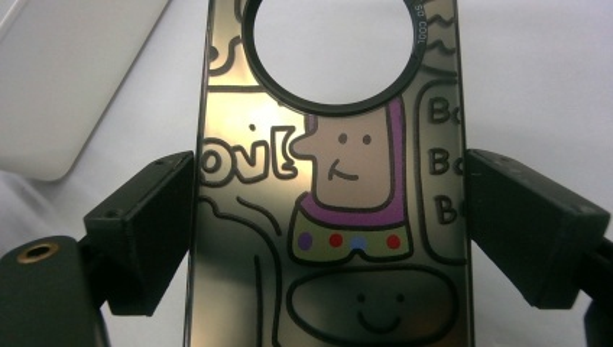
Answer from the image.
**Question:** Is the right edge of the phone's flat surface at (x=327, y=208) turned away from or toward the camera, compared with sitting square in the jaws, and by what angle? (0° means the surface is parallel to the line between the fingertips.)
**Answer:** Toward by 1°.

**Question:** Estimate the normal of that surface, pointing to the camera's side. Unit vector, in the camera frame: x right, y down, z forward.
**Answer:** [-0.01, -0.15, -0.99]

